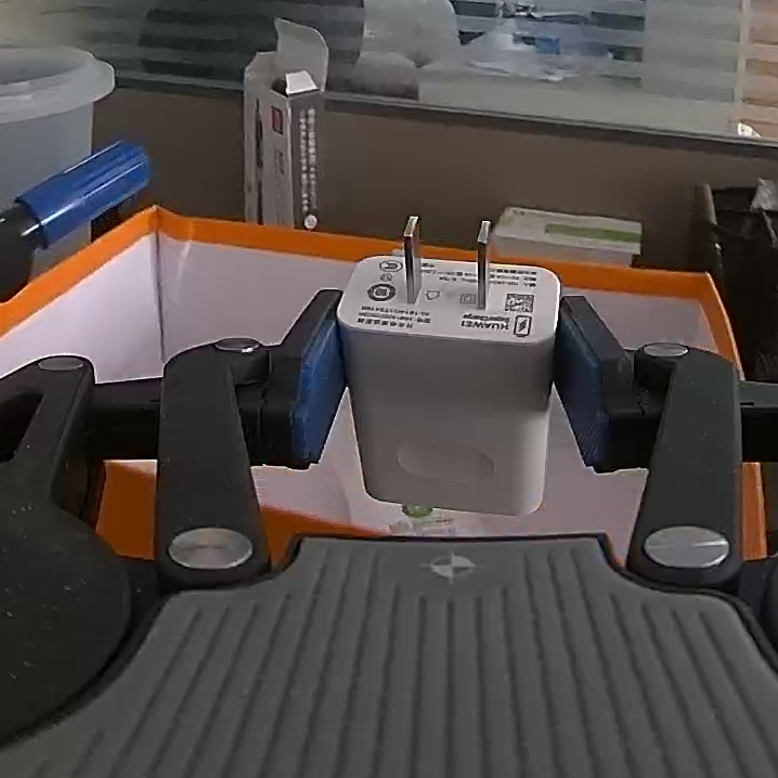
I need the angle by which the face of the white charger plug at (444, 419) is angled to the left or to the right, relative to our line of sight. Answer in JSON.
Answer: {"direction": "left", "degrees": 11}
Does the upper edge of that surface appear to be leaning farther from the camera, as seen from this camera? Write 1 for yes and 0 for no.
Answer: 0
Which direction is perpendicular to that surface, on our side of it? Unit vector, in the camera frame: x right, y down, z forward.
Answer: x=-0.20, y=0.65, z=-0.73
